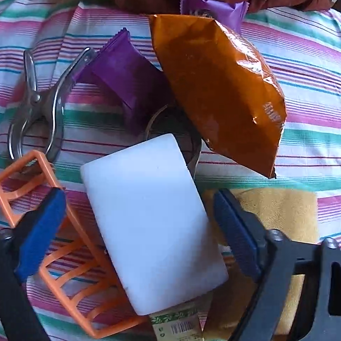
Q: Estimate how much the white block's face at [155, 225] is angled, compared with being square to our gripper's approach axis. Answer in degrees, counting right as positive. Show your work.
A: Normal (right, down, forward): x=0.09, y=-0.08, z=-0.99
Fingers: x=-0.14, y=-0.43, z=0.89
Result: -4
